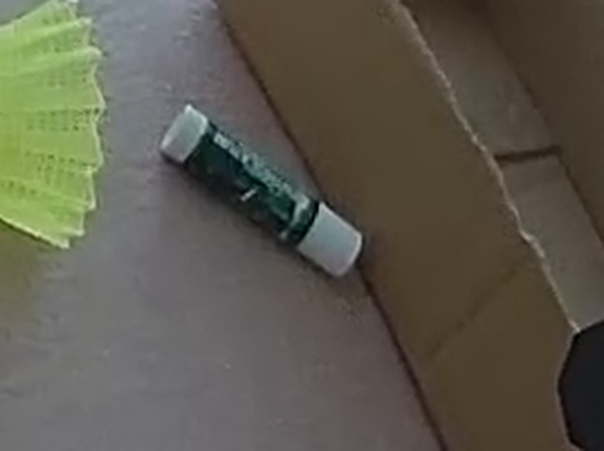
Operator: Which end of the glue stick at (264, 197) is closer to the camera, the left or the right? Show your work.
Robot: Ends: left (168, 126); right (358, 269)
Axis, right to left (right, down, forward): x=-0.79, y=-0.54, z=-0.28
Result: left
